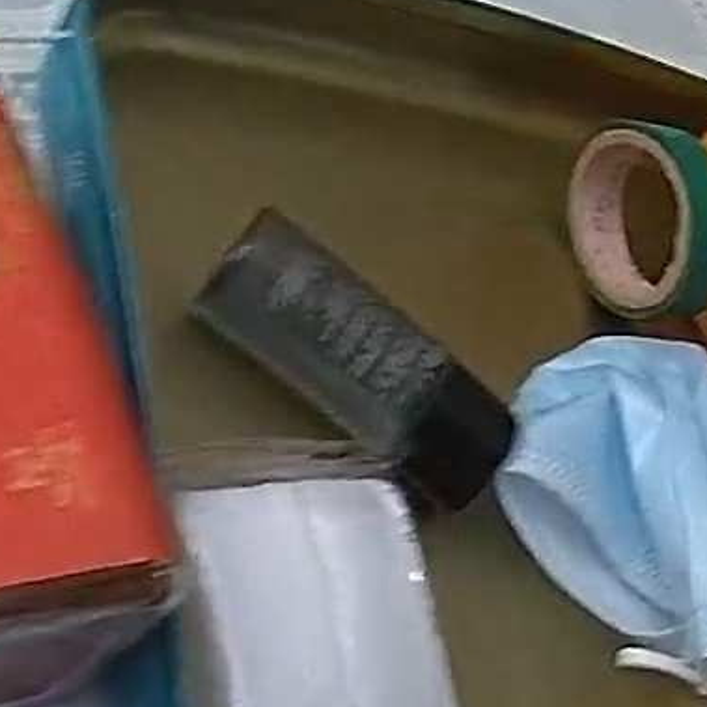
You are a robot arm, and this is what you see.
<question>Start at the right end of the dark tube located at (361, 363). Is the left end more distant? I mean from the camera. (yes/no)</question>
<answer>No</answer>
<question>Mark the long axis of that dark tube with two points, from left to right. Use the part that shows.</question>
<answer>(226, 250) and (490, 482)</answer>
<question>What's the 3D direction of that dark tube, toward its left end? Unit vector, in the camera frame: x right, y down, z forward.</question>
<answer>[-0.76, -0.63, -0.18]</answer>
